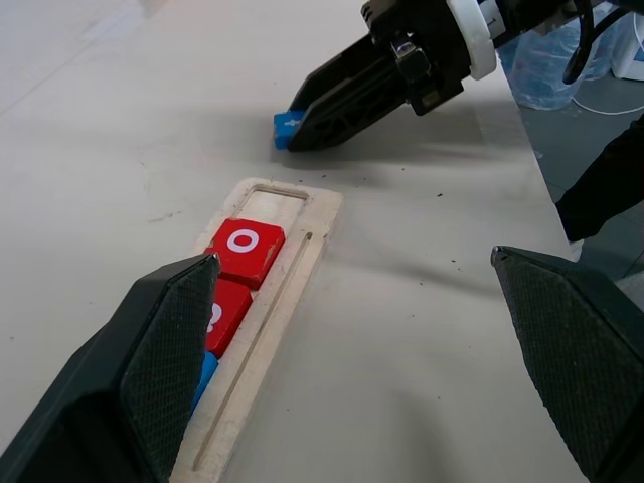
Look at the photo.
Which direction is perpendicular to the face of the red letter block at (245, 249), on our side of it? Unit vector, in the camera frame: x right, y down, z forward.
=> [-0.06, -0.70, -0.71]
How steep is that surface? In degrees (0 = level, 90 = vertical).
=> 1°
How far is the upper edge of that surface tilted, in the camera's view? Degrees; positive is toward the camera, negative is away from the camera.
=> -44
